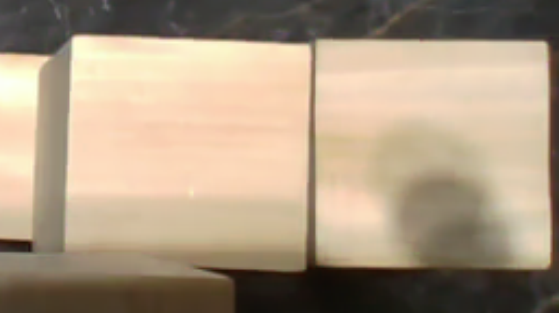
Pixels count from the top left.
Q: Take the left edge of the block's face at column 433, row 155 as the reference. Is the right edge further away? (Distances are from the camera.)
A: Yep
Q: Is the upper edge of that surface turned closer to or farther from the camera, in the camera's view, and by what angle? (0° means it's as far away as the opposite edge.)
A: 2 deg farther
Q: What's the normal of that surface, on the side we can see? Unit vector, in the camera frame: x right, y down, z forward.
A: [0.38, -0.02, -0.92]
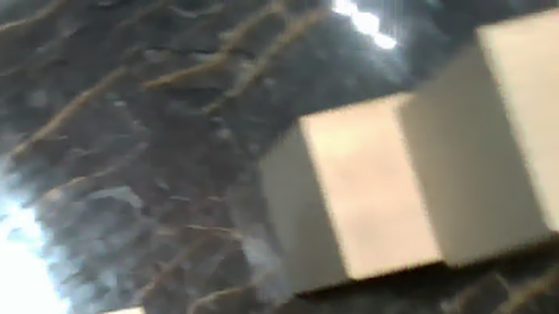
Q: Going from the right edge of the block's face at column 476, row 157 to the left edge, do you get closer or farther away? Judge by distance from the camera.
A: Farther away
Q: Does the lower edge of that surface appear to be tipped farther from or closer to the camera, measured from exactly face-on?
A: Farther
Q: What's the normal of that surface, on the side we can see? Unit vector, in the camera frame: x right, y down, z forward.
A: [-0.92, 0.21, -0.32]
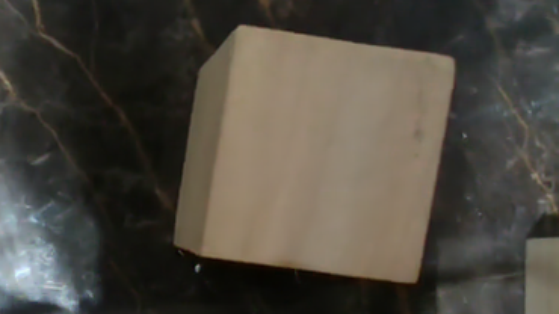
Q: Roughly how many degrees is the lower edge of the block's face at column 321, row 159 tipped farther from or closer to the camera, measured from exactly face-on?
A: 4 deg closer
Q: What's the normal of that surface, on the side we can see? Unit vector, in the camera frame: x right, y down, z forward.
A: [0.29, -0.08, -0.95]
